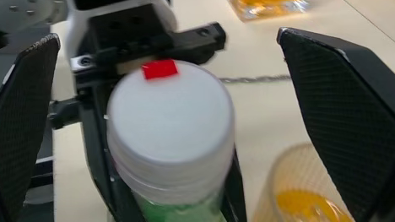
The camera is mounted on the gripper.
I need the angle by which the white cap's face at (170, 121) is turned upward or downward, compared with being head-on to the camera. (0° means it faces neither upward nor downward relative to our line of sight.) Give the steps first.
Normal (right, down, forward): (0.03, -0.51, -0.86)
Result: 29° upward.
